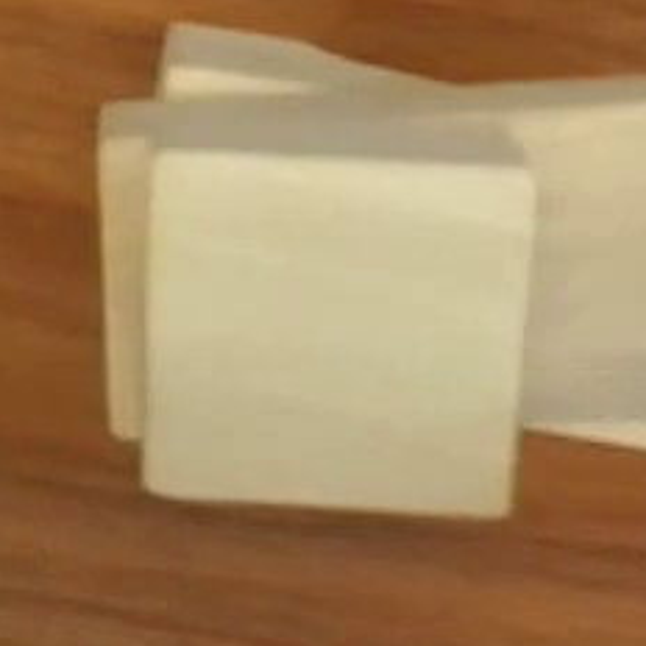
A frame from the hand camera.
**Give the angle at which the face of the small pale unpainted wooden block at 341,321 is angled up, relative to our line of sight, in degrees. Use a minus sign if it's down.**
-18

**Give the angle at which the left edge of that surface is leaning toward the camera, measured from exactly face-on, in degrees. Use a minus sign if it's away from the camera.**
2

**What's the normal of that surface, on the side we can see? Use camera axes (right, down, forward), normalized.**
(0.03, 0.30, -0.95)

